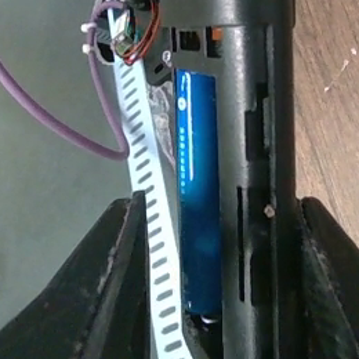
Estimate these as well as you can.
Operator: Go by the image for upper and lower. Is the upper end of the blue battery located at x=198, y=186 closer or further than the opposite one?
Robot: closer
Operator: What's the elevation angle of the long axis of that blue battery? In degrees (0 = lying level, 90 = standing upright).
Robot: 14°
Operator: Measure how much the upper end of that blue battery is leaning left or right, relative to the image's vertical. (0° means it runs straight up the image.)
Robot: 2° left
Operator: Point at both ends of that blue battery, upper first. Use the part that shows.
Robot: x=193, y=70 and x=203, y=316
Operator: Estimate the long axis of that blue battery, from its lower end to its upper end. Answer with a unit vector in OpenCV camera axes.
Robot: x=-0.05, y=-0.98, z=-0.20
